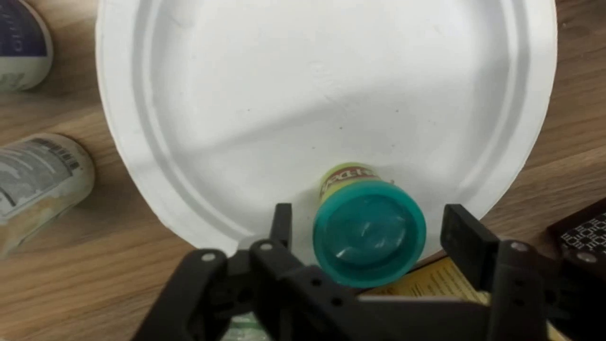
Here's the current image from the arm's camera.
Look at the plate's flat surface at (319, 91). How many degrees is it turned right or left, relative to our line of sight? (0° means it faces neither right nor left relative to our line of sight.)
Right by 6 deg

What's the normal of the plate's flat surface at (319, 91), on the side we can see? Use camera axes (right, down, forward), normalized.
[0.05, 0.33, -0.94]

